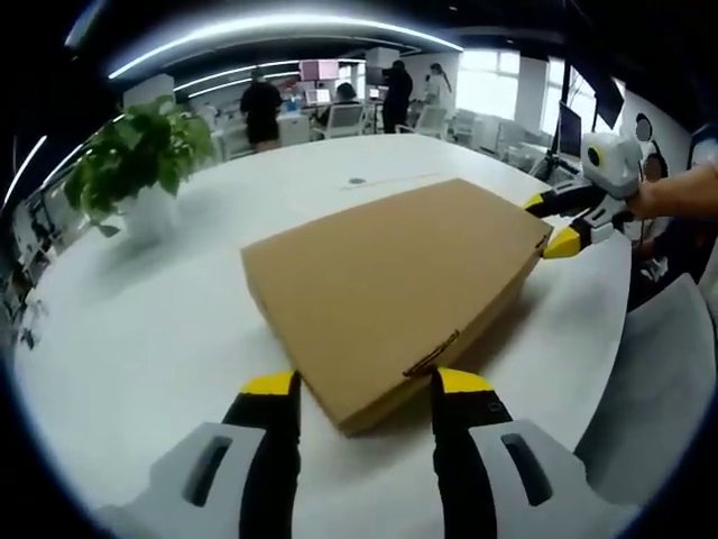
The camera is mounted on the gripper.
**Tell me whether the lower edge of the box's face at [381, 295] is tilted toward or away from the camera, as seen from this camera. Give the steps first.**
Normal (right, down, forward): x=-0.01, y=-0.74, z=-0.67
Result: toward the camera

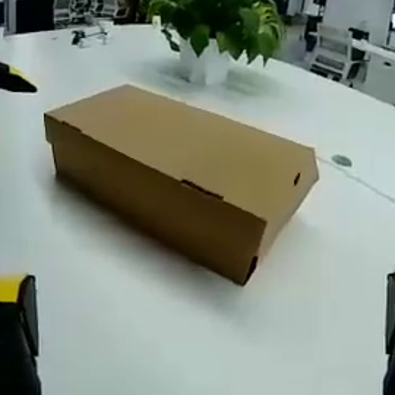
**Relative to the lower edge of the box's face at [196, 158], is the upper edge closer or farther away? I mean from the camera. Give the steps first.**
Normal (right, down, forward): x=0.09, y=-0.78, z=-0.62
Result: farther away

